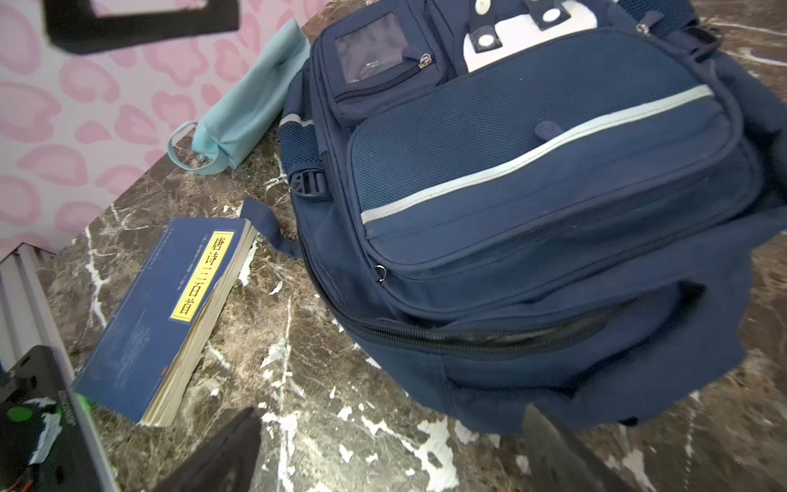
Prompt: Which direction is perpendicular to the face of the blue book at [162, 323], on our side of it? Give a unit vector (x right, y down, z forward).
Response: (-0.29, -0.47, -0.83)

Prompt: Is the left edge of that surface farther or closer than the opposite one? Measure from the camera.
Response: farther

